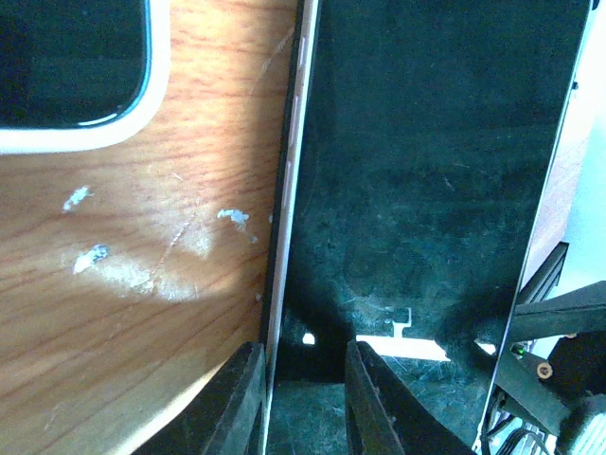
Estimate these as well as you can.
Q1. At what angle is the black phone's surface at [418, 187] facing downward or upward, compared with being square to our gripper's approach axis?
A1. Up by 10 deg

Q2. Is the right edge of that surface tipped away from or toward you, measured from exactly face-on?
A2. Away

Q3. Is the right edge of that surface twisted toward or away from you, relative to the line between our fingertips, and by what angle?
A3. Away by 10 deg

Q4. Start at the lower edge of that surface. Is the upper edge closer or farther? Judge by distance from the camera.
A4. Closer

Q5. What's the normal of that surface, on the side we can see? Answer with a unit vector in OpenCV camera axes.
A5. (0.17, 0.25, -0.95)

